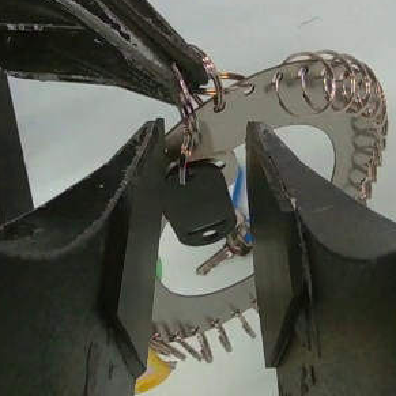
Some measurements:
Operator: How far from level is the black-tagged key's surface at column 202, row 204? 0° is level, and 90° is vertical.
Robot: 70 degrees
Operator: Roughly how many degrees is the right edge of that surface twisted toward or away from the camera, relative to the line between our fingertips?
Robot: 17 degrees away from the camera
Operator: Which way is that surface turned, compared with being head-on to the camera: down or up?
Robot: down
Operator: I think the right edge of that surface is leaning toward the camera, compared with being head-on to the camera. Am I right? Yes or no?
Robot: no
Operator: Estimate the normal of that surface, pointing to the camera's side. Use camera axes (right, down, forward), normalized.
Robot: x=0.27, y=0.61, z=-0.74
